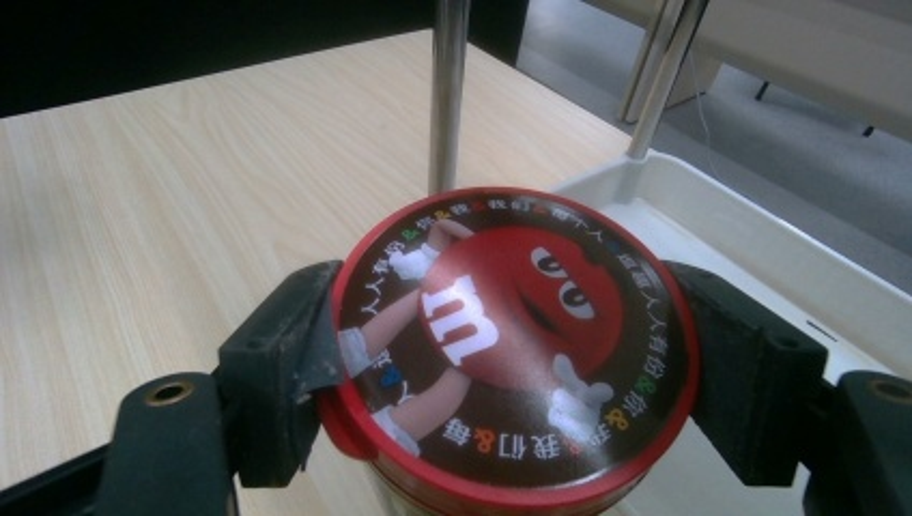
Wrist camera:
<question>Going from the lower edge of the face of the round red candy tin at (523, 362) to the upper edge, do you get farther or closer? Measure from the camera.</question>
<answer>Farther.</answer>
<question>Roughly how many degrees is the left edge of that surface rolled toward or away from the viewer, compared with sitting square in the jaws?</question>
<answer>3 degrees toward the viewer.</answer>
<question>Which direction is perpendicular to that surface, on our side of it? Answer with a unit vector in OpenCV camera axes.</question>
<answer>x=0.06, y=-0.59, z=-0.80</answer>
